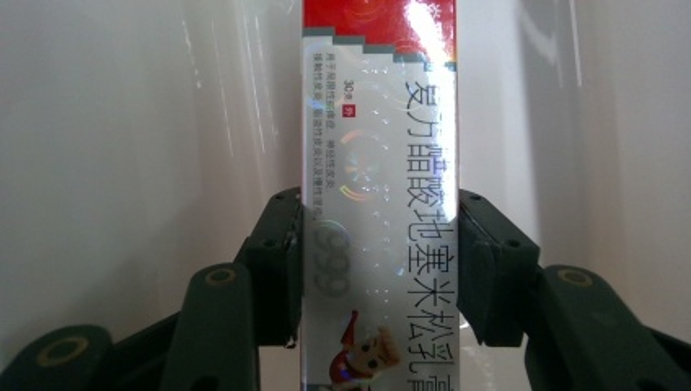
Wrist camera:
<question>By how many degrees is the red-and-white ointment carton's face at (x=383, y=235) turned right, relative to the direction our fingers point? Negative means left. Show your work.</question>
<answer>Normal (right, down, forward): (-0.03, -0.01, -1.00)
Fingers: (-0.01, -0.31, 0.95)
Result: -2</answer>
